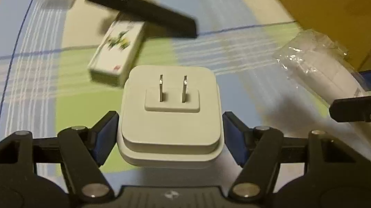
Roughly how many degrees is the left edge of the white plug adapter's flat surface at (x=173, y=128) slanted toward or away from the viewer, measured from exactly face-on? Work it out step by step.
Normal (right, down, forward): x=0.07, y=-0.61, z=-0.79
Result: 3° toward
